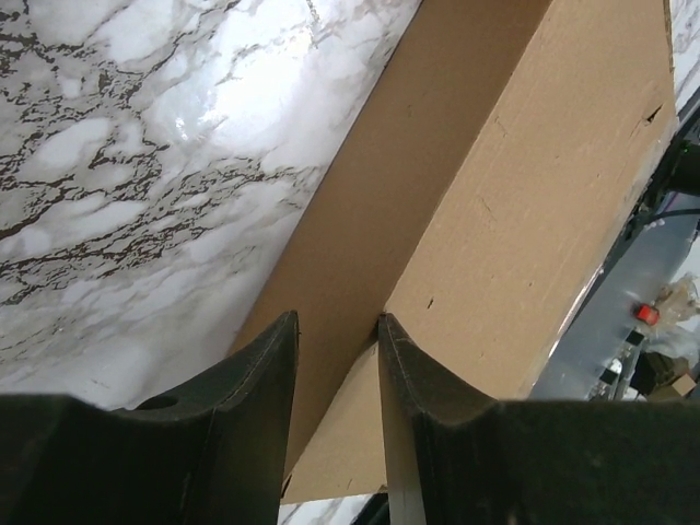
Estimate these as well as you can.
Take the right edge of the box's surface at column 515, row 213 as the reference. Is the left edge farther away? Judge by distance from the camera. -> no
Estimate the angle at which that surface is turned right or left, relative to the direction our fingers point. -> right by 42 degrees
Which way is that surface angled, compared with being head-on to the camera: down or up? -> down
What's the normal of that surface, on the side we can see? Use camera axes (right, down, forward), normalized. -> [0.63, 0.36, -0.68]
